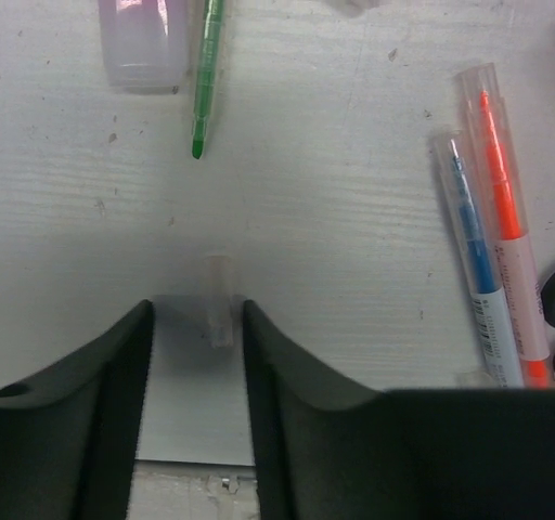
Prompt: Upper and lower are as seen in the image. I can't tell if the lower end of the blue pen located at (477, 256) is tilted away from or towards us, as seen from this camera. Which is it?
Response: away

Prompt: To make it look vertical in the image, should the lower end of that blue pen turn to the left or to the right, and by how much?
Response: turn it 14° left

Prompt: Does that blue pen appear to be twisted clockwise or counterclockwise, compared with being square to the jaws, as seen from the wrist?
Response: CCW

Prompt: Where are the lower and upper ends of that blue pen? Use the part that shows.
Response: (509, 387) and (446, 133)

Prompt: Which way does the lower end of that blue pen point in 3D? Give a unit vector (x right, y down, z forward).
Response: [0.35, 0.88, 0.31]

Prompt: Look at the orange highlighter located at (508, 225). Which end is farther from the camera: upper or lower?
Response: lower

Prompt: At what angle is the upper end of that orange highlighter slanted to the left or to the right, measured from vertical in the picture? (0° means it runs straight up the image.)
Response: 11° left

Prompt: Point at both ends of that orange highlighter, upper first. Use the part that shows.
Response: (477, 66) and (539, 387)

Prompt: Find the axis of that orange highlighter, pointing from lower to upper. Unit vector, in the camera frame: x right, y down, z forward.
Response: [-0.34, -0.88, -0.35]

